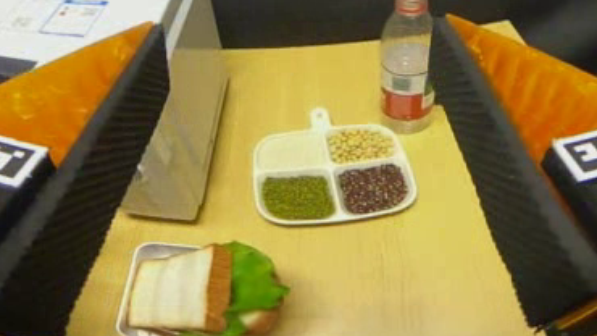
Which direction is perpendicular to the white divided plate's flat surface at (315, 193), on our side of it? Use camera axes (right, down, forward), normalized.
(-0.14, -0.57, -0.81)

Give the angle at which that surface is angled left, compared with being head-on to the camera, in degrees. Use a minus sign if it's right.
8

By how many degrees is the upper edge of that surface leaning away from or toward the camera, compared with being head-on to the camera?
32 degrees away

